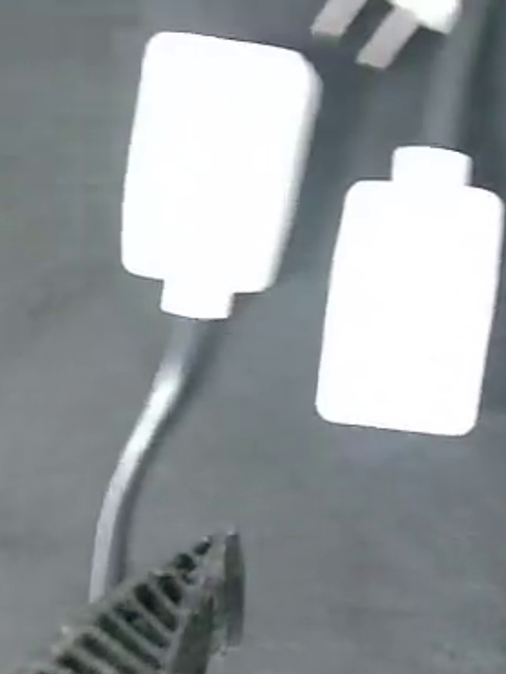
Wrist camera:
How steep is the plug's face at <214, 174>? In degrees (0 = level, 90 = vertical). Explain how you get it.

Normal (right, down, forward): [-0.23, 0.18, -0.96]
Up: [-0.28, 0.16, -0.95]
Result: 3 degrees

